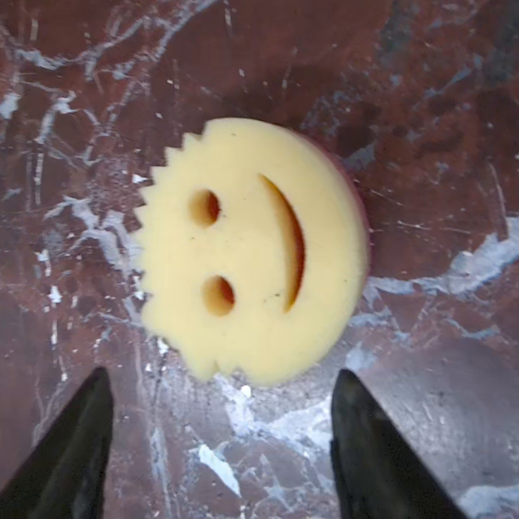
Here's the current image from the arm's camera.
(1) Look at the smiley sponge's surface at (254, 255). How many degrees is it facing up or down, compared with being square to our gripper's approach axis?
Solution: 30° up
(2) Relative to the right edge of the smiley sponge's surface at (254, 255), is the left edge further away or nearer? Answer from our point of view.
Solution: further away
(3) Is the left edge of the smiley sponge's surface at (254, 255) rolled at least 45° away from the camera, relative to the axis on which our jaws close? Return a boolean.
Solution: false
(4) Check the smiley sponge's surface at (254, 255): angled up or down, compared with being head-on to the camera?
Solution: down
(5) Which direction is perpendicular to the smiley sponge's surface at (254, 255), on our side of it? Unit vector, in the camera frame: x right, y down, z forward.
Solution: (-0.37, 0.17, -0.91)
